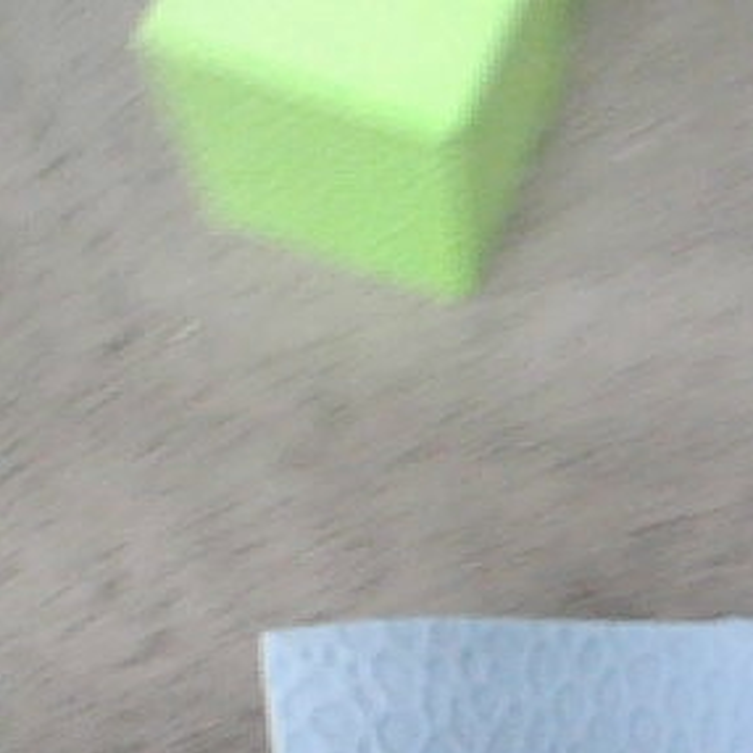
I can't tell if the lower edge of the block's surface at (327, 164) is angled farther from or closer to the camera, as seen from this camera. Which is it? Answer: Farther from the camera.
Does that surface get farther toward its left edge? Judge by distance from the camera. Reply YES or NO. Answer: YES
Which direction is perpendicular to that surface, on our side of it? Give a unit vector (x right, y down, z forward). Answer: x=-0.36, y=0.86, z=-0.36
